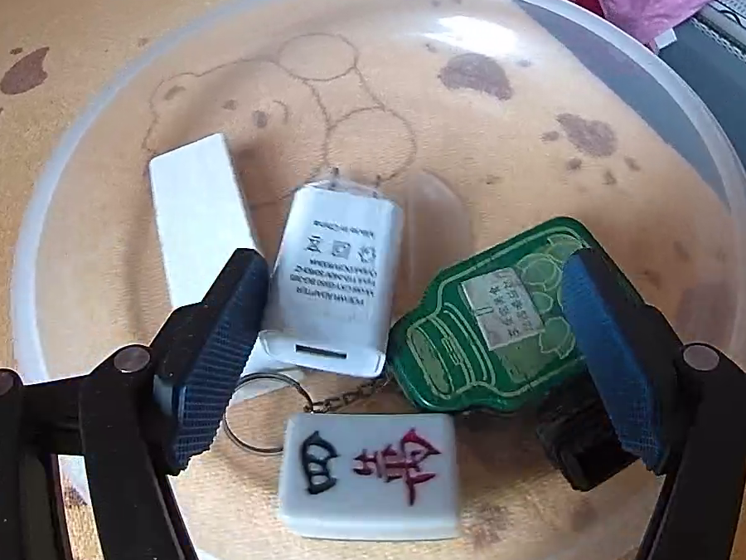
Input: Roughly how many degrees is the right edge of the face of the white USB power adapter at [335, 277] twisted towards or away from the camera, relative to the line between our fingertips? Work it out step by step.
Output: Normal (right, down, forward): [0.06, -0.36, -0.93]
Line between the fingertips: [1.00, 0.02, -0.09]
Result: away by 8°
